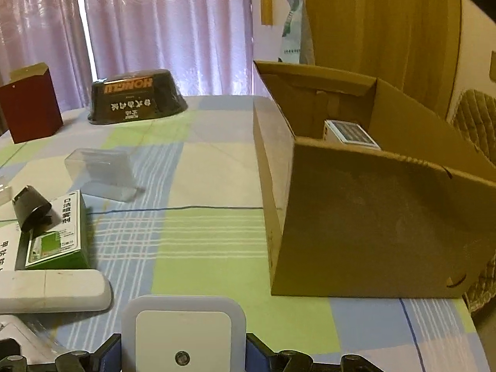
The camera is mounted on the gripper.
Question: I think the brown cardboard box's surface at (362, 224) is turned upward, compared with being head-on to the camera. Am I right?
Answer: No

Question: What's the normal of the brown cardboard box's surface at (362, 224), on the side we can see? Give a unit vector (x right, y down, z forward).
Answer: (0.01, 0.53, -0.85)

